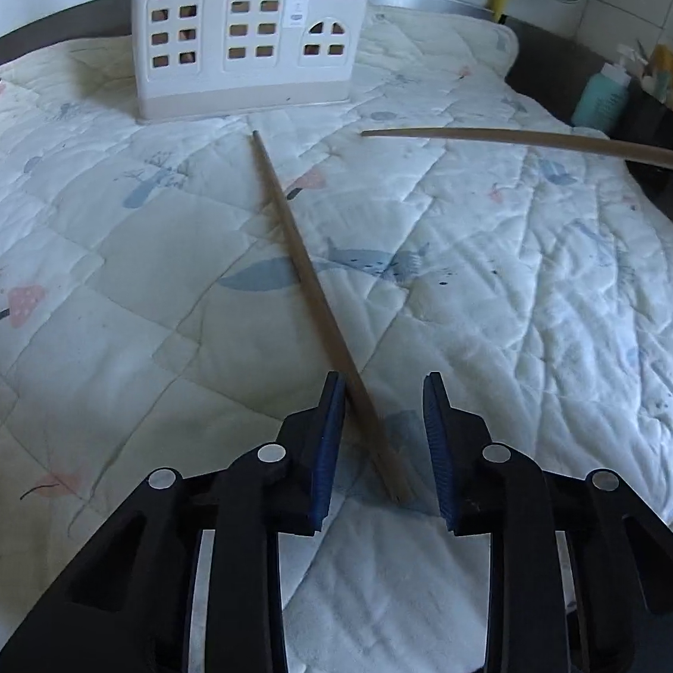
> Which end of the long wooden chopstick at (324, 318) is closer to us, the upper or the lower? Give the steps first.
Ends: upper (255, 130); lower (406, 501)
Axis, lower to upper (right, down, forward): (-0.34, -0.81, 0.48)
Result: lower
